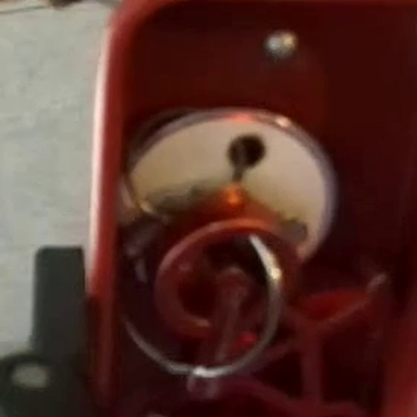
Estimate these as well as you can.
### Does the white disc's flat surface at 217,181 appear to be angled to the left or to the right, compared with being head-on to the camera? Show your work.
Normal (right, down, forward): (0.19, 0.43, -0.88)
Result: right

